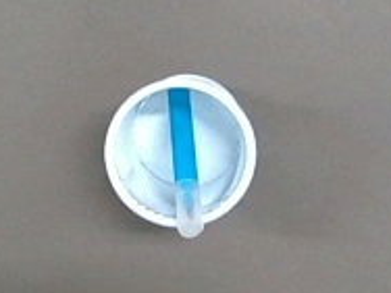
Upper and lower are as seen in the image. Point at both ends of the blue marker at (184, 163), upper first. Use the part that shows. (179, 88) and (190, 237)
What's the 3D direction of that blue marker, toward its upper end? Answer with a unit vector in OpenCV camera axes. (-0.07, -0.78, 0.63)
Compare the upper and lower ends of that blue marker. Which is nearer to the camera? lower
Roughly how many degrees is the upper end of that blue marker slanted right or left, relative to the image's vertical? left by 4 degrees
